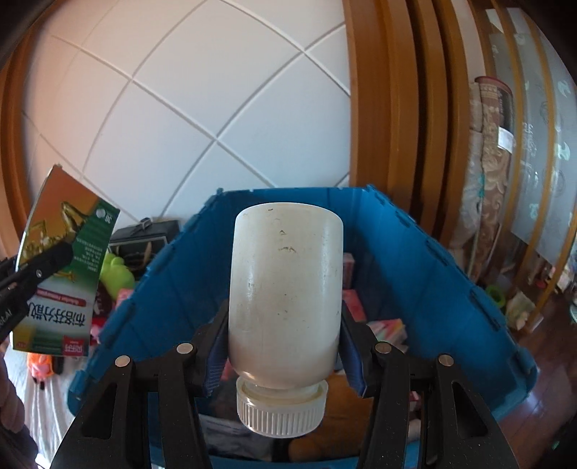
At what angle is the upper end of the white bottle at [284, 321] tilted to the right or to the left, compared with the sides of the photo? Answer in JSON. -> {"direction": "right", "degrees": 4}
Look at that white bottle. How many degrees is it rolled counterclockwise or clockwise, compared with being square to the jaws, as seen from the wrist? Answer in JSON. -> {"direction": "CW", "degrees": 4}
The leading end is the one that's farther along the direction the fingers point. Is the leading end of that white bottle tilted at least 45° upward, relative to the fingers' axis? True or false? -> True.
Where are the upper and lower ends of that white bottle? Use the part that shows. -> [292, 202] and [275, 438]
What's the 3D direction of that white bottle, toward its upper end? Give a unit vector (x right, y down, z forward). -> (0.06, -0.98, 0.20)
